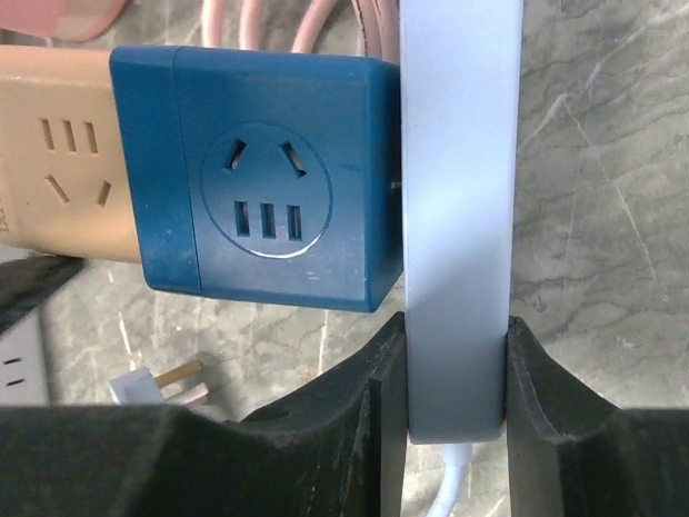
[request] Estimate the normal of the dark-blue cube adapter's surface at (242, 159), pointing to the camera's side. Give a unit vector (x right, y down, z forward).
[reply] [-0.35, 0.28, -0.89]
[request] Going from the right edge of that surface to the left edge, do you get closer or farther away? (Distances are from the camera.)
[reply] farther away
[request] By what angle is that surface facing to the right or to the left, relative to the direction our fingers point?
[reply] left by 6°
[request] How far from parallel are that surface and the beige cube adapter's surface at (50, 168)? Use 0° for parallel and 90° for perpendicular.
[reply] 3°
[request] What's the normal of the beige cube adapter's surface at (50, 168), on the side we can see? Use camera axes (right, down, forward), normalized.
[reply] [-0.40, 0.29, -0.87]
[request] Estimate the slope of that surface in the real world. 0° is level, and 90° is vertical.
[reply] 15°
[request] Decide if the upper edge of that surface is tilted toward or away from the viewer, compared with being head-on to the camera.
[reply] toward
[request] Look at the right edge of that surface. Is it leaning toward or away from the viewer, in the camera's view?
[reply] toward
